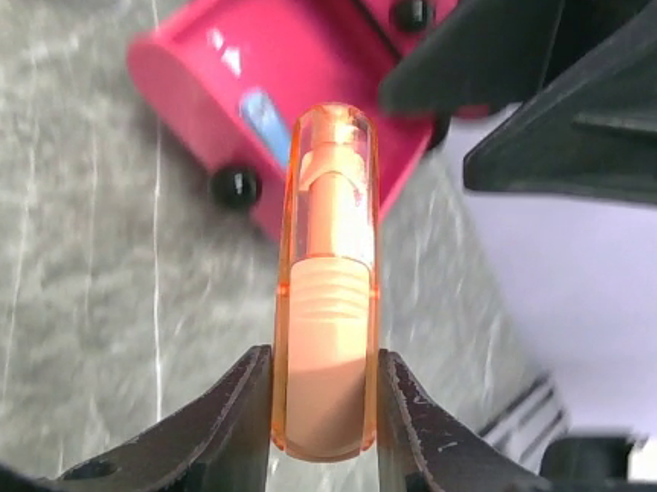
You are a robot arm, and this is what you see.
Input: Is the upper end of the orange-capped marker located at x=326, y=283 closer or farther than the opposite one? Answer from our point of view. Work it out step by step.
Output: Ends: upper x=331, y=104; lower x=321, y=460
Axis, lower to upper (right, down, forward): [0.03, -0.97, 0.25]
Result: farther
